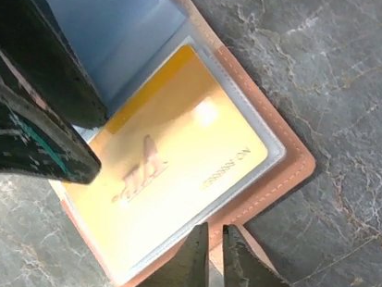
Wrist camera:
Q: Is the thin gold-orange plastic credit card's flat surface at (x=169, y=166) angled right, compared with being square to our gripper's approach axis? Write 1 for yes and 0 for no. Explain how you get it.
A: Normal (right, down, forward): [-0.36, 0.04, -0.93]
Fingers: [0.05, -0.70, 0.71]
Result: 0
